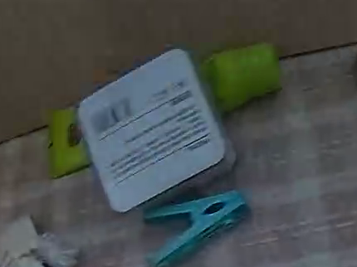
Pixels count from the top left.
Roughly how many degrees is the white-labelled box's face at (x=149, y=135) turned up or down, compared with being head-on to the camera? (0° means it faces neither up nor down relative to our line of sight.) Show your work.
Normal (right, down, forward): (-0.29, -0.22, -0.93)
Result: Up by 13 degrees.

